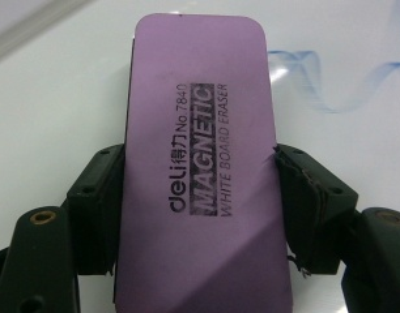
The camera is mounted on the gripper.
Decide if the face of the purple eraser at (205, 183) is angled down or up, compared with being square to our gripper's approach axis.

Up.

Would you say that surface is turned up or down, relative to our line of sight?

Up.

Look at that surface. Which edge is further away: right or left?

Right.

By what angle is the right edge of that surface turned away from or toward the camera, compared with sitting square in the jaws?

2 degrees away.

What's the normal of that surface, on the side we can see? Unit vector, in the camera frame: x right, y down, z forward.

[0.13, -0.26, -0.96]

